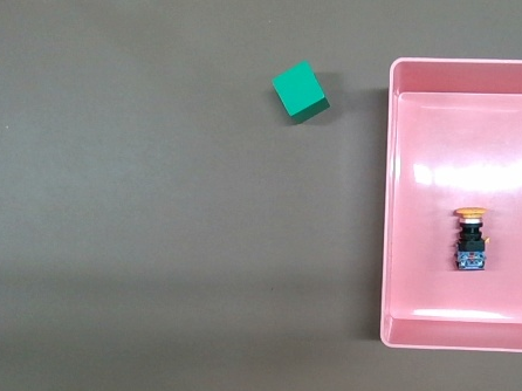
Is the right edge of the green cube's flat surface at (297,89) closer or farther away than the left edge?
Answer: Closer
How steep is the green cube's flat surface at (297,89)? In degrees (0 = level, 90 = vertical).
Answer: 2°
